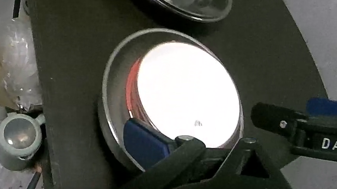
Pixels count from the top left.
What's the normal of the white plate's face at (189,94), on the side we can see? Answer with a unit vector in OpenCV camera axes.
[0.44, -0.46, -0.77]
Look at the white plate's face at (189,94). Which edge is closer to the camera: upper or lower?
The lower edge.
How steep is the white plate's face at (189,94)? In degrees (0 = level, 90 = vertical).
6 degrees.
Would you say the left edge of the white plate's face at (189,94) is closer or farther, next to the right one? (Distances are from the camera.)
Closer.
